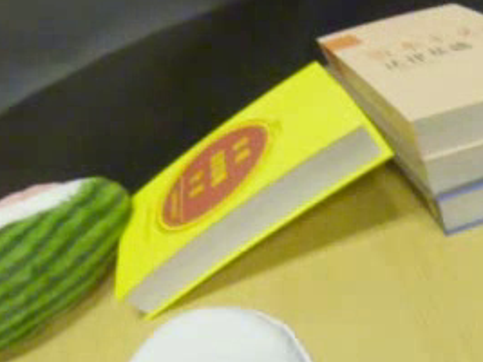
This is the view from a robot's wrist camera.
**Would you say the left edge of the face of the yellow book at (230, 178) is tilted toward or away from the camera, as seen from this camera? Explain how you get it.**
Normal (right, down, forward): (-0.67, -0.60, -0.44)
Result: Away from the camera.

